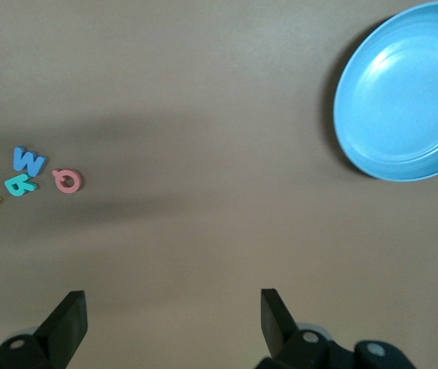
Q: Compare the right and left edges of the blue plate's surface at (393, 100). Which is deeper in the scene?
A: right
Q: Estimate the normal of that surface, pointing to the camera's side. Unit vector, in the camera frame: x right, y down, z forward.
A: x=0.10, y=0.32, z=-0.94
